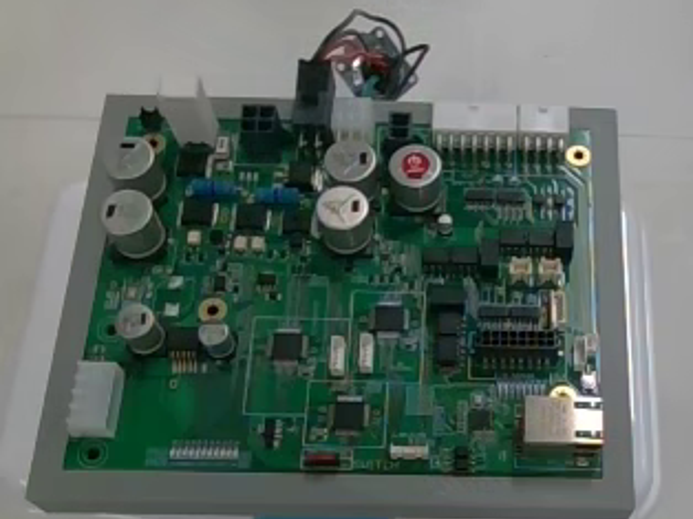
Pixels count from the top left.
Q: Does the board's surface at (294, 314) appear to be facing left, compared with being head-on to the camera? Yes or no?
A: Yes.
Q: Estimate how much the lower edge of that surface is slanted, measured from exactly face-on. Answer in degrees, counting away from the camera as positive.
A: -30
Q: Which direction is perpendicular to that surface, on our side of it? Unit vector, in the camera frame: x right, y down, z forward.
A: [-0.14, -0.54, -0.83]
